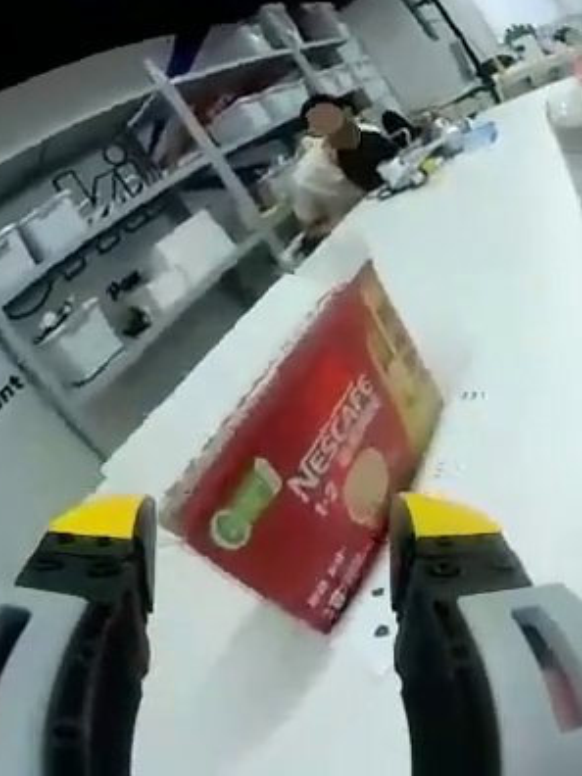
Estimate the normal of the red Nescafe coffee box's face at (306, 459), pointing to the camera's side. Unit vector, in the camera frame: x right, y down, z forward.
x=0.68, y=-0.02, z=-0.73

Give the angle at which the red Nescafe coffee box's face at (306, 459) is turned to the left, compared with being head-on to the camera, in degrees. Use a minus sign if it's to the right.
-45

